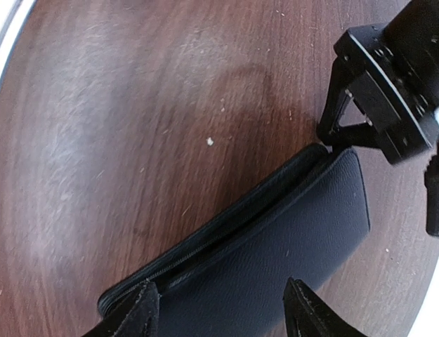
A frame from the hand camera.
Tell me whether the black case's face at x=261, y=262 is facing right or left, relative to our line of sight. Right
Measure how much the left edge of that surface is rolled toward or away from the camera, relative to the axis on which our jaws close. Toward the camera by 15 deg
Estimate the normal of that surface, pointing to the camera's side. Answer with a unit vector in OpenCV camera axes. x=0.25, y=0.07, z=-0.97
